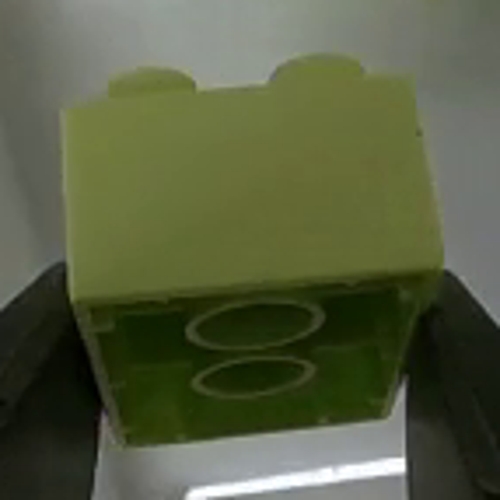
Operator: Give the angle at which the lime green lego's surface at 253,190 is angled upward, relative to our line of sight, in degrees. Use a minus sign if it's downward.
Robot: 24
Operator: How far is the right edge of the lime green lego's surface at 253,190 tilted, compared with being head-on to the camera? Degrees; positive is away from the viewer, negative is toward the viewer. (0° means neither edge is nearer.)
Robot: 0
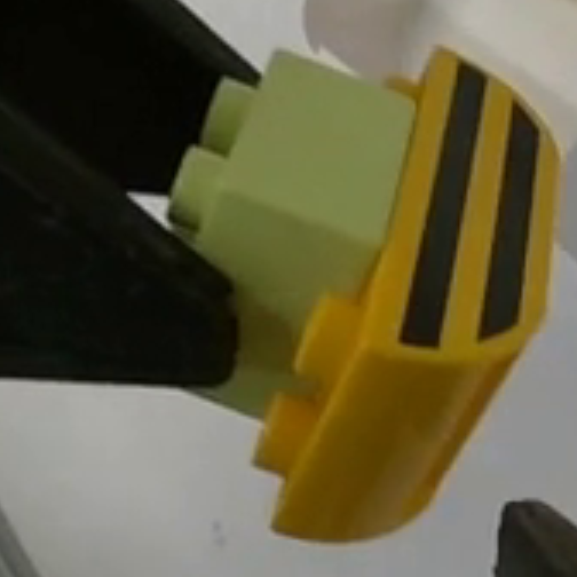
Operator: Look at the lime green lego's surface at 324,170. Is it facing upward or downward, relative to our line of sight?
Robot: Upward.
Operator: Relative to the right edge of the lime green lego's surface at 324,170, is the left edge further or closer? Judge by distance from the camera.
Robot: Closer.
